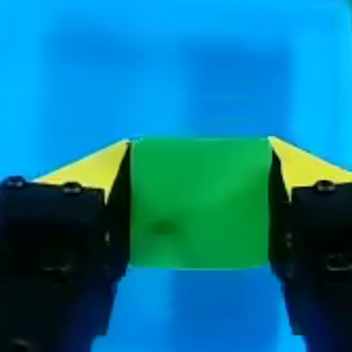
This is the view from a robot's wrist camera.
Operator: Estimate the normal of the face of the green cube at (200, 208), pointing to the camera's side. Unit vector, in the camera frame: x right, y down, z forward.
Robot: x=-0.06, y=0.16, z=-0.99
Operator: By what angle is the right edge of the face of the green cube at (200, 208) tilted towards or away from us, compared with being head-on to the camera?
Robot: 0 degrees
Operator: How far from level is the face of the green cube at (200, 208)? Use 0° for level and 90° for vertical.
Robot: 7 degrees
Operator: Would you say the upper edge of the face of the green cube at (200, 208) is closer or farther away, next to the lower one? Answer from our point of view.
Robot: closer
